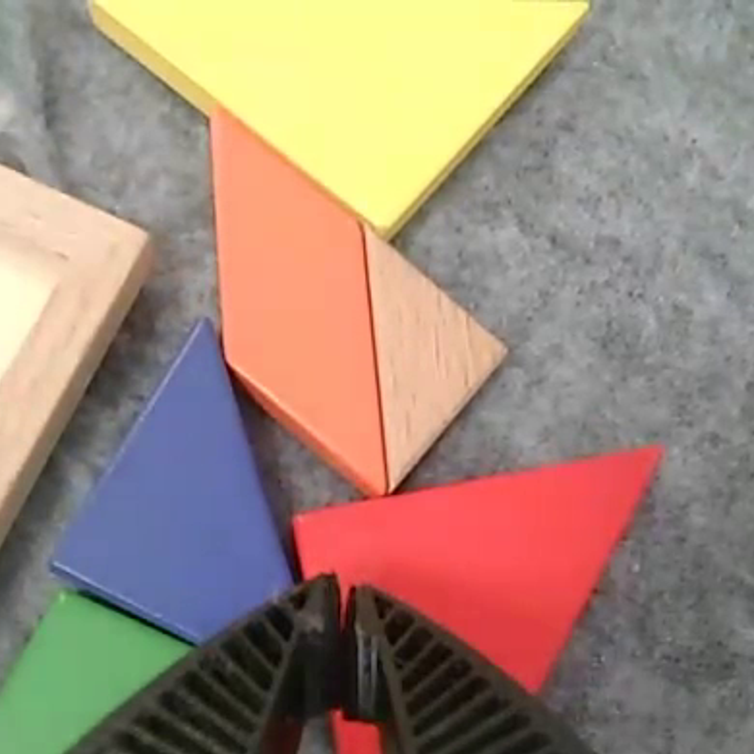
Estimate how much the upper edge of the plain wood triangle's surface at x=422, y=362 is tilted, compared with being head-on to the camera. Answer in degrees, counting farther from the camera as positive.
20
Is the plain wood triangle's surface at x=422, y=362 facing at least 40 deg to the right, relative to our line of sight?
no
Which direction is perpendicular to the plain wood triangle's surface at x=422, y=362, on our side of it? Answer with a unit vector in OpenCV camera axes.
x=0.21, y=-0.32, z=-0.93
